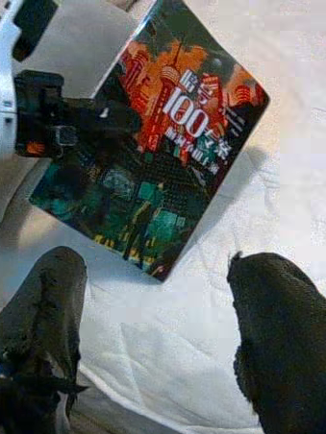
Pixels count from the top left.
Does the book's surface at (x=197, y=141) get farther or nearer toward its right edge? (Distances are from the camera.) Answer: farther
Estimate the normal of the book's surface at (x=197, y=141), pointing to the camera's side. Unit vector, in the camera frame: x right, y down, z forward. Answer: x=0.47, y=0.19, z=-0.86
